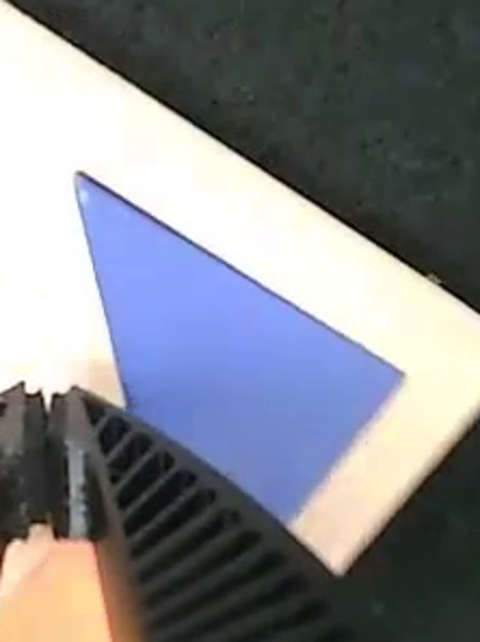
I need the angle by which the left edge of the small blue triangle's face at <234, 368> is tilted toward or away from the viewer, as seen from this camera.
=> 6° toward.
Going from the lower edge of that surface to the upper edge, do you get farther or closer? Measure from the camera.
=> Closer.
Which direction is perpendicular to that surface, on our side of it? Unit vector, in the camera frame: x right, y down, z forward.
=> (0.10, 0.32, -0.94)
